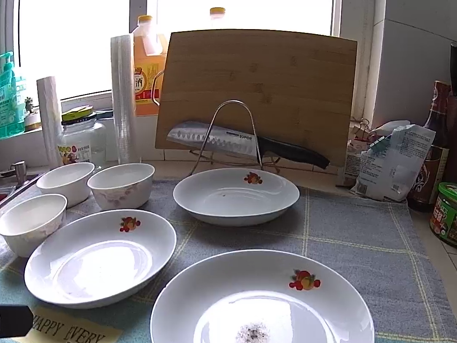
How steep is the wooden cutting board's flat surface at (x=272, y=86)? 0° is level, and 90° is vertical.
71 degrees
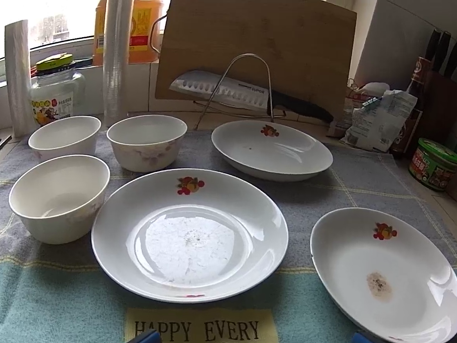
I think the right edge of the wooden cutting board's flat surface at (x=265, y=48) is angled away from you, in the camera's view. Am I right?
yes
